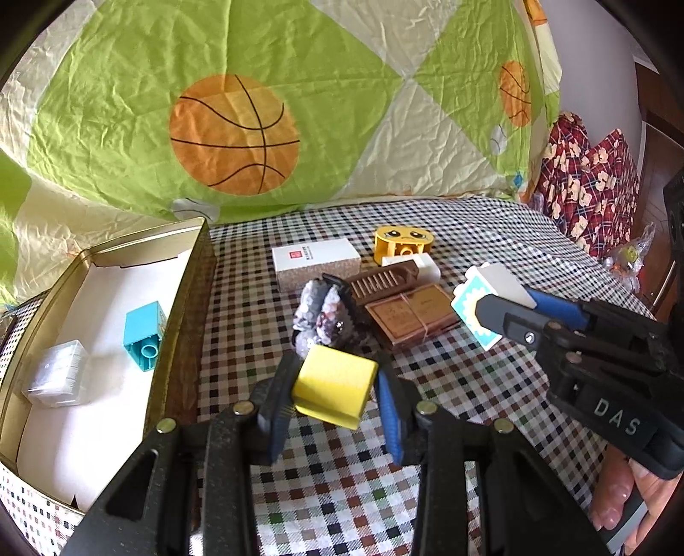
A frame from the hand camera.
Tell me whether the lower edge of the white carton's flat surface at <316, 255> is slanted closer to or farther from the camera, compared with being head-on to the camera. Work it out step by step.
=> Normal (right, down, forward): [0.02, -0.77, -0.63]
Result: closer to the camera
